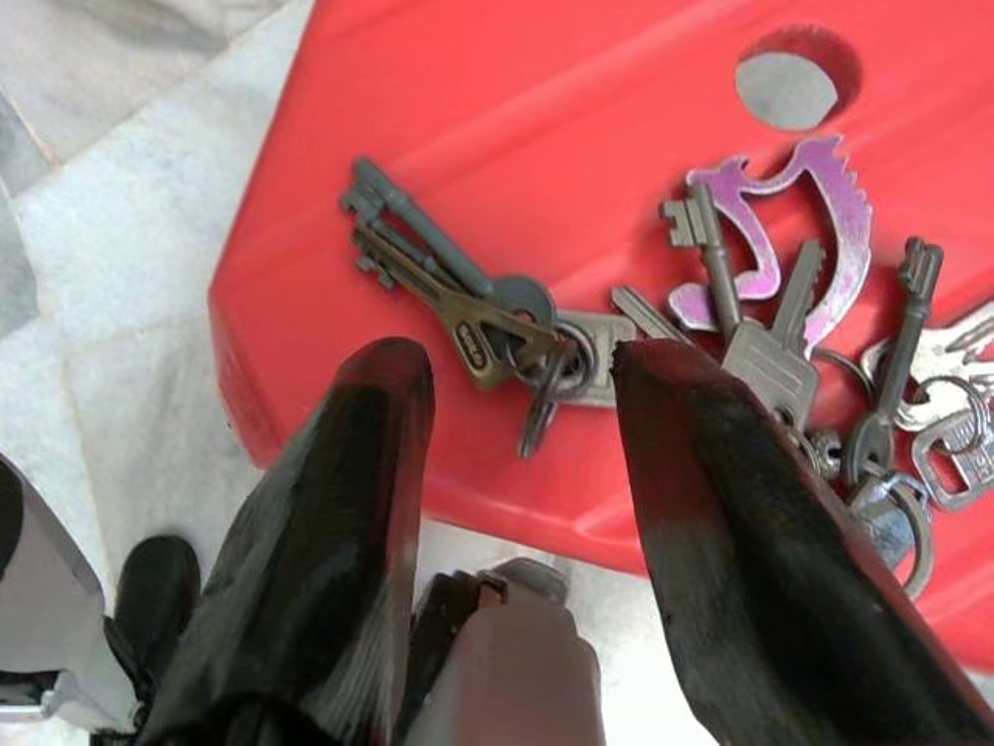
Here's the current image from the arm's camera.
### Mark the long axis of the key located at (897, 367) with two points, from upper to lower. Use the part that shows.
(937, 240) and (859, 487)

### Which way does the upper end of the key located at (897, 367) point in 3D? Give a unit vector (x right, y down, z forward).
(0.40, -0.90, 0.18)

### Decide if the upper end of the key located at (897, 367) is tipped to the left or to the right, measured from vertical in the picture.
to the right

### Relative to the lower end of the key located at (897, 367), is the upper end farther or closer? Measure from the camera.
farther

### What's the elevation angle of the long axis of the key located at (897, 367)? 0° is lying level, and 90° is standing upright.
1 deg

